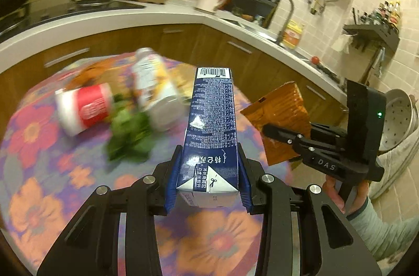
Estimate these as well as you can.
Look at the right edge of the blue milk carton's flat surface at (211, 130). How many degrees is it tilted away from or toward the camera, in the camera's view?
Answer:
3 degrees toward
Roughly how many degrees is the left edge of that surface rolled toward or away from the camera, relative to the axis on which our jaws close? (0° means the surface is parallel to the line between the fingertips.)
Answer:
4 degrees away
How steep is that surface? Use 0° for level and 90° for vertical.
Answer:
23 degrees
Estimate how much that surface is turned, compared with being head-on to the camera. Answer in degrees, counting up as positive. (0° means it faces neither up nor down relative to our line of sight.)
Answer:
33
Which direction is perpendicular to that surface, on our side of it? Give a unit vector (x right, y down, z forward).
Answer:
[-0.06, -0.50, -0.86]
